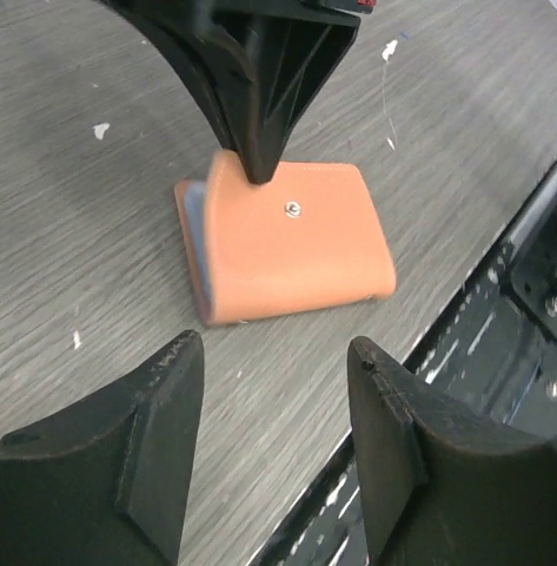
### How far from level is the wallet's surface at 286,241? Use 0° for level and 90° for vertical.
3 degrees

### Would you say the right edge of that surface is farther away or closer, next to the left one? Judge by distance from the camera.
Farther away

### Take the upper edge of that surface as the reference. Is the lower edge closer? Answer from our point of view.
Yes

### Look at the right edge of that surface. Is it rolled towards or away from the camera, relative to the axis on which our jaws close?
Away

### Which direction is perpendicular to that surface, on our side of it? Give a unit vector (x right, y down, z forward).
x=0.44, y=-0.33, z=-0.84

